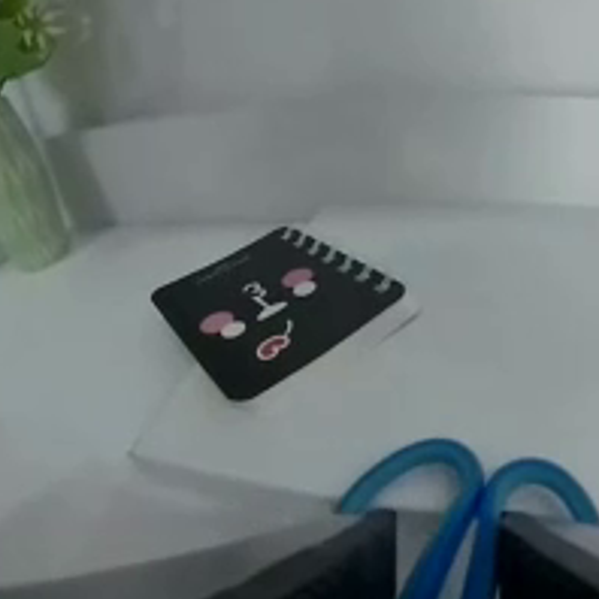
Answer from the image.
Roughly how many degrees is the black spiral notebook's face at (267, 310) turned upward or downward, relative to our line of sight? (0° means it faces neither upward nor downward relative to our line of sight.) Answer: 54° up.
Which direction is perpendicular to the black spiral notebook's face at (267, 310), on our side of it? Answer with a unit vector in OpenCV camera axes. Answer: x=-0.26, y=-0.78, z=-0.57
